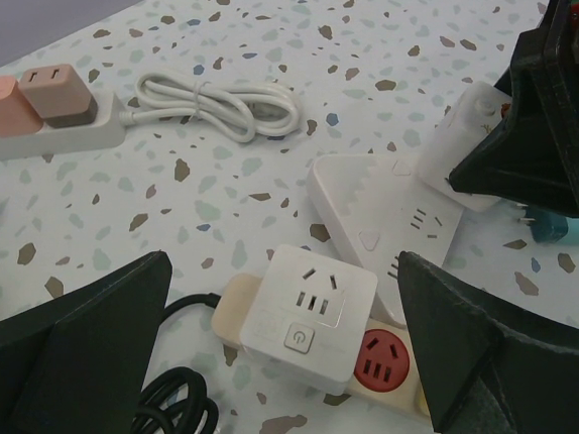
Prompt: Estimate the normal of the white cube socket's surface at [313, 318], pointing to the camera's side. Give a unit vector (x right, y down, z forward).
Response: x=-0.06, y=-0.46, z=-0.88

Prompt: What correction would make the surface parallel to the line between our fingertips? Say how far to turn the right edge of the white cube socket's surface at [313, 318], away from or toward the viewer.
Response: turn it away from the viewer by 2 degrees

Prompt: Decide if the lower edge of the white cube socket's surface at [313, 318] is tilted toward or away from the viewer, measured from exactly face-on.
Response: toward

